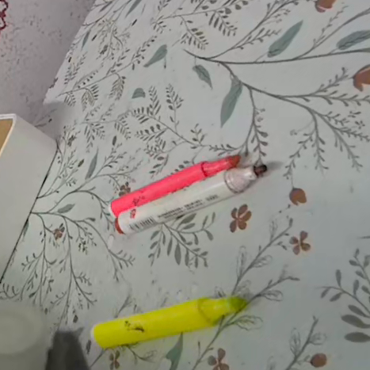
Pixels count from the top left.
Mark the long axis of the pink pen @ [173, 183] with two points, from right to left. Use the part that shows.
[239, 156] and [110, 209]
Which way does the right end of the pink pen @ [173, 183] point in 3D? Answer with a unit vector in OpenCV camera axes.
[0.75, -0.31, -0.58]
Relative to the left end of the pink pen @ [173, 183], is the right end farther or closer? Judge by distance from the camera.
closer
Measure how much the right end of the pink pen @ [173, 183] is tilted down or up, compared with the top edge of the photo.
up by 22°
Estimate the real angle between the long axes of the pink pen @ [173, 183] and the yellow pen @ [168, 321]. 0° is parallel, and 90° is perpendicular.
3°
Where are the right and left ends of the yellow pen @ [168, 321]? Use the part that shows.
[247, 302] and [93, 339]
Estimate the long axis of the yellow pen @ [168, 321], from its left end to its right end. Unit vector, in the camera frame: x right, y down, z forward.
[0.76, -0.35, -0.55]
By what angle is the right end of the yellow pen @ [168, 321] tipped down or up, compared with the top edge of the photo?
up by 13°
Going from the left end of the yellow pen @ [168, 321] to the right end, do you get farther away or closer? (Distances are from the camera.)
closer
